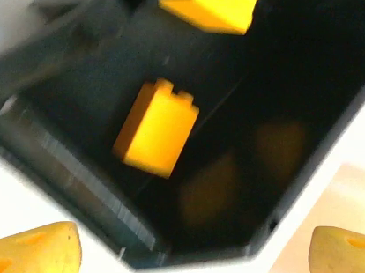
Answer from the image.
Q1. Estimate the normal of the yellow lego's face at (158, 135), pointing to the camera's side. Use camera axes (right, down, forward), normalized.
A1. [0.59, 0.25, -0.77]

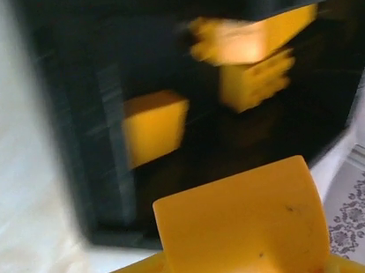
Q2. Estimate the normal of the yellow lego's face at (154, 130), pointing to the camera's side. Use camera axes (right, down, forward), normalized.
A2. [0.68, 0.44, -0.58]

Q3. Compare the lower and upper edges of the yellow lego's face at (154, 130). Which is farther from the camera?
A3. The lower edge

